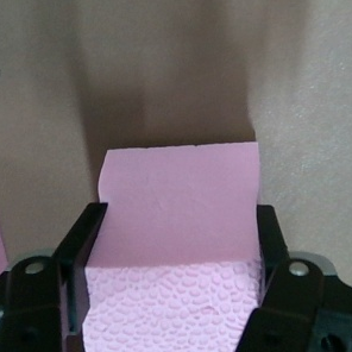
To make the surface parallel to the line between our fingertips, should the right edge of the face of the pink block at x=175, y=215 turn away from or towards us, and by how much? turn it away from us by 4°
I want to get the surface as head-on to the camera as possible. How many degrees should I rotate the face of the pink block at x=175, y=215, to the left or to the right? turn it right by 11°
